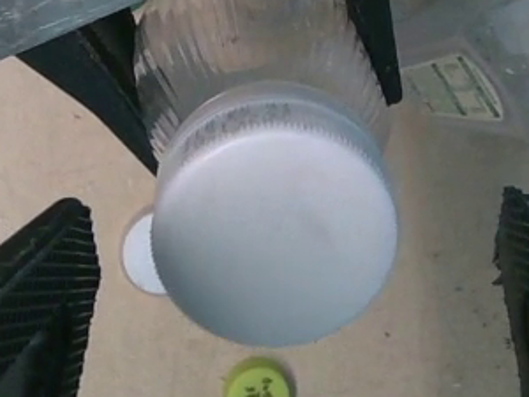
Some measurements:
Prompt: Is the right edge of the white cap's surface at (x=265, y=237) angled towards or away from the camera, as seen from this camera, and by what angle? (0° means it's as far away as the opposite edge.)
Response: Away from the camera by 2°

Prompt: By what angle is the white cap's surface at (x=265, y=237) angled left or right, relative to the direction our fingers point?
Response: Right by 5°

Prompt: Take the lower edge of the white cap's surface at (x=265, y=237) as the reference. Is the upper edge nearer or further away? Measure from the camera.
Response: Nearer

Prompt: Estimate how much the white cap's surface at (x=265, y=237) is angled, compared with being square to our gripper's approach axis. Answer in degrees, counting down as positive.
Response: -19

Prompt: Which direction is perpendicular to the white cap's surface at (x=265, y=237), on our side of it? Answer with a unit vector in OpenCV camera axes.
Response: [0.03, 0.43, -0.90]

